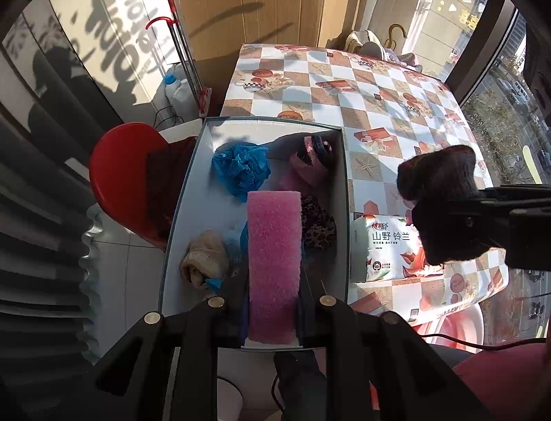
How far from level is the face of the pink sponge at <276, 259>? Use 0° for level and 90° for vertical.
20°
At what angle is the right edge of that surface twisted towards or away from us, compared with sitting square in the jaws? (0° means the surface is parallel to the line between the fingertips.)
away by 2°
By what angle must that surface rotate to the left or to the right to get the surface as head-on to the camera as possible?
turn it left by 5°
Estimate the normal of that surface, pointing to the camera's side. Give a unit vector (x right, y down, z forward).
(0.08, 0.03, -1.00)
